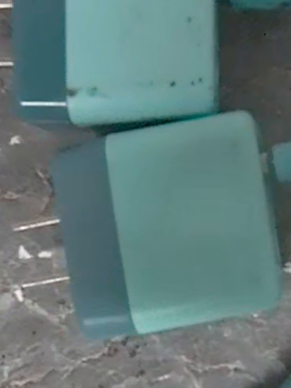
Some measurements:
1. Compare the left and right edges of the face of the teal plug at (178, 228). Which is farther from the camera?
Left.
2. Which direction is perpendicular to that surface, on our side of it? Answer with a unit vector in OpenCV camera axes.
[-0.21, -0.02, -0.98]
